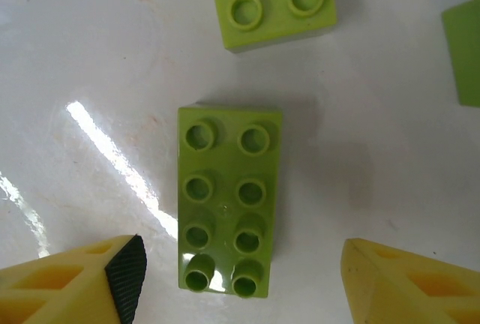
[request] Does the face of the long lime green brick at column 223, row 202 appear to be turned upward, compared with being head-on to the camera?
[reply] Nope.
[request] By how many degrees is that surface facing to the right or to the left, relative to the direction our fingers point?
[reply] 6 degrees left.
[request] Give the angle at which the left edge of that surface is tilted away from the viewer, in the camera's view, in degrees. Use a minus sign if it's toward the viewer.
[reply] 10
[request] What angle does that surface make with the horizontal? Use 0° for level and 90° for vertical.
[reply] 0 degrees.
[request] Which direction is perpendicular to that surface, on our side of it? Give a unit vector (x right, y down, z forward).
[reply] [-0.11, 0.28, -0.95]
